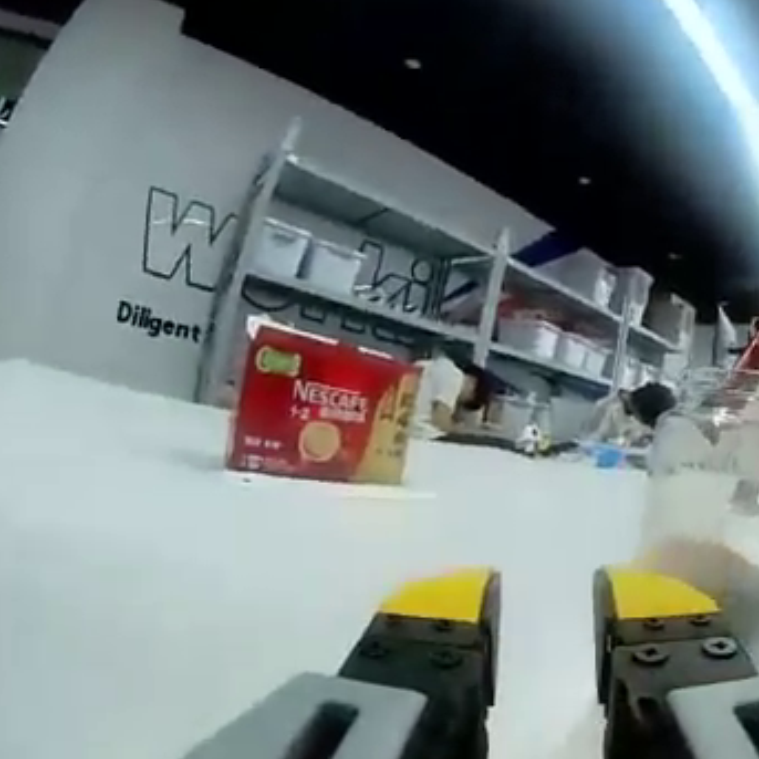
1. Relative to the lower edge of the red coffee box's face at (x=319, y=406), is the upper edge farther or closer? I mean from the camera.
closer
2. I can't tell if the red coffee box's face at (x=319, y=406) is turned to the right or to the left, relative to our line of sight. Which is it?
right
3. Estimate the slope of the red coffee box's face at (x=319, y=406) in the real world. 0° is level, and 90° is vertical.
88°
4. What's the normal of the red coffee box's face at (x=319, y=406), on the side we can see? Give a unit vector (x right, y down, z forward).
x=0.47, y=0.12, z=-0.87
